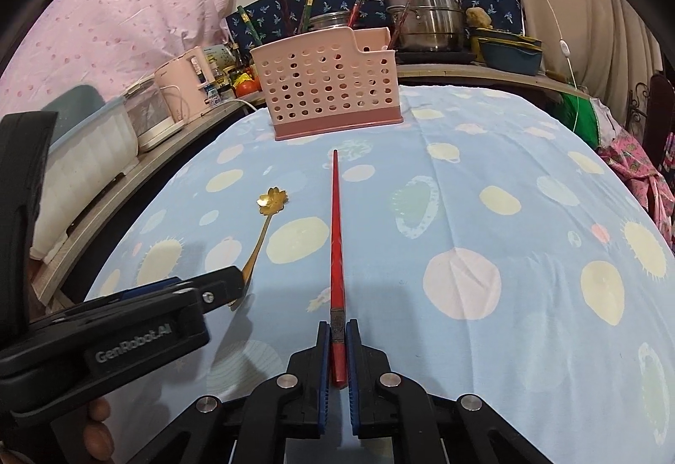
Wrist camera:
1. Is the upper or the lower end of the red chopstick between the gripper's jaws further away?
the upper end
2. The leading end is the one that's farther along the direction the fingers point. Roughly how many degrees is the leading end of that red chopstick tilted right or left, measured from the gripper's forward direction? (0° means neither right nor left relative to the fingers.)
1 degree left
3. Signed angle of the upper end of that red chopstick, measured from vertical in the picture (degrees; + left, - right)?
1
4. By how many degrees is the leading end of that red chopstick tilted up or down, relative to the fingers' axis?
31 degrees up
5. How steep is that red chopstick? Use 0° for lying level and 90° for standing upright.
2 degrees
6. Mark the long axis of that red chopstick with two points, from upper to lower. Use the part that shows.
(334, 149) and (339, 389)
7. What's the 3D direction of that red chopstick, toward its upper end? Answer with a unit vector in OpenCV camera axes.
x=-0.01, y=-0.63, z=0.78
